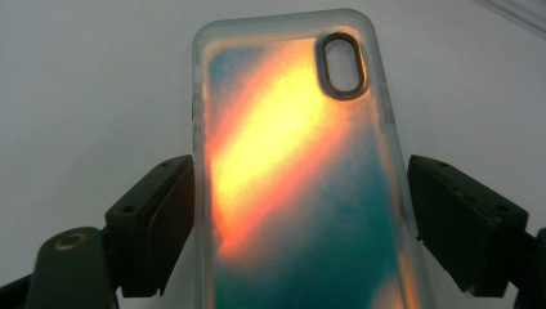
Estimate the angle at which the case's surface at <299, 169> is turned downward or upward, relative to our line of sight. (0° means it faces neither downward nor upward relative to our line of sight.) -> Upward by 13 deg
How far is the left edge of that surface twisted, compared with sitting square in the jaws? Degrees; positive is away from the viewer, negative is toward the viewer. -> 2
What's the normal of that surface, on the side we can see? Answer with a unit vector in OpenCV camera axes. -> [-0.03, -0.28, -0.96]
